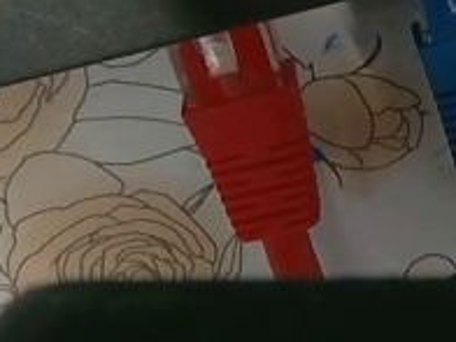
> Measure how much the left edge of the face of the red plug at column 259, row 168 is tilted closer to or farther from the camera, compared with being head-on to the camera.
0°
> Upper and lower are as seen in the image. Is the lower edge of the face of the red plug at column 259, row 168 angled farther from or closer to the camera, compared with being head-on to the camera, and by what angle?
31° farther from the camera
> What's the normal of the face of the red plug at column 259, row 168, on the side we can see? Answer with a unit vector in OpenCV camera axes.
x=-0.02, y=0.52, z=-0.86
